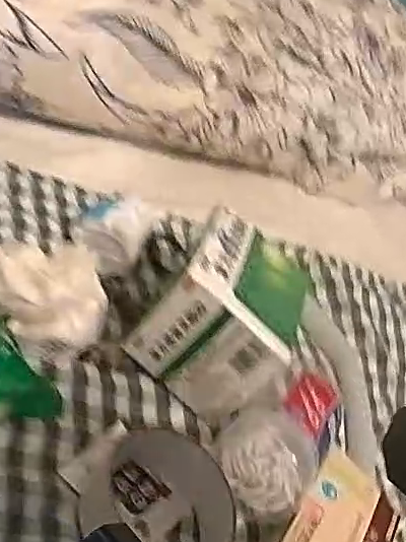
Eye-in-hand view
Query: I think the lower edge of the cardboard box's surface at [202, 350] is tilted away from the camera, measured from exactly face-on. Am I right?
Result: yep
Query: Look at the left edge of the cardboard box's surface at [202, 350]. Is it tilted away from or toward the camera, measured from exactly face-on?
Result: away
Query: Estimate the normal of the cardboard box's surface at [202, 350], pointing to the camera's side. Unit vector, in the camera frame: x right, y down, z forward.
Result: [-0.26, 0.50, -0.83]
